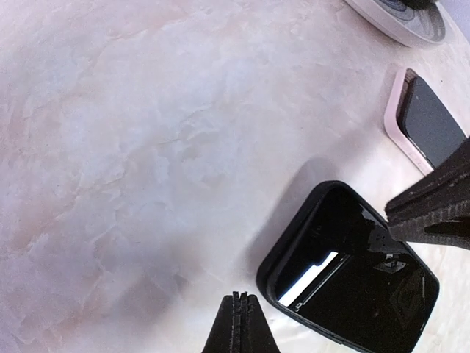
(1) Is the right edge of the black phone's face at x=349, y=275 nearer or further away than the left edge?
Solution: Further away.
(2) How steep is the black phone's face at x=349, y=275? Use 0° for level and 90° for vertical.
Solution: 2°.
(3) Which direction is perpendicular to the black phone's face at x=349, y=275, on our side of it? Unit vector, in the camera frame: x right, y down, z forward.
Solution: [0.23, -0.13, -0.96]
